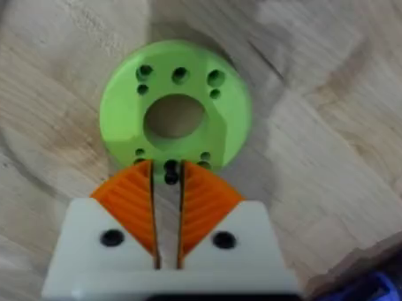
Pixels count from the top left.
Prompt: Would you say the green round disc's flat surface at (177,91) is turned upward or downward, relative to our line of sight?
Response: Downward

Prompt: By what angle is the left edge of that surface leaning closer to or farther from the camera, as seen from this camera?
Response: Closer to the camera by 4 degrees

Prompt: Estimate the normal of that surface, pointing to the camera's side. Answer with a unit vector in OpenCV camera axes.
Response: [0.13, 0.49, -0.86]

